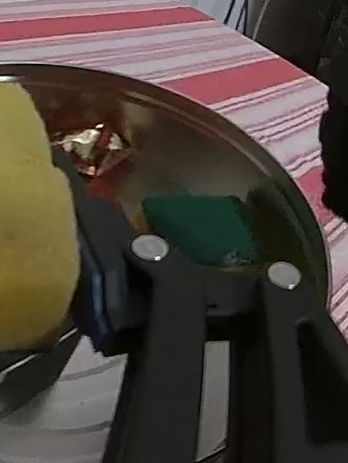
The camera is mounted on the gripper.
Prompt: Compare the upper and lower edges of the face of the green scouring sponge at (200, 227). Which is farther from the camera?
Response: the upper edge

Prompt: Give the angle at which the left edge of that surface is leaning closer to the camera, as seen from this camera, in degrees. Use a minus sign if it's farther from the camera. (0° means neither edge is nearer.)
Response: 7

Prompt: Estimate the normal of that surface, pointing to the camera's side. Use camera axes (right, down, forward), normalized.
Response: x=0.05, y=-0.74, z=-0.67

